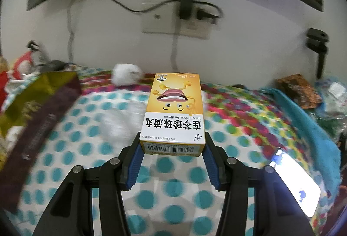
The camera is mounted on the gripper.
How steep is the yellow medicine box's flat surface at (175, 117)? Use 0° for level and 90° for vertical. 15 deg
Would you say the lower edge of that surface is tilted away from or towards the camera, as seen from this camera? Towards
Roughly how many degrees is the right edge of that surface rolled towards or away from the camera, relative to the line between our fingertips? 0 deg
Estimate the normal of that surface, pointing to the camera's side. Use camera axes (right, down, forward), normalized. [0.00, -0.54, -0.84]
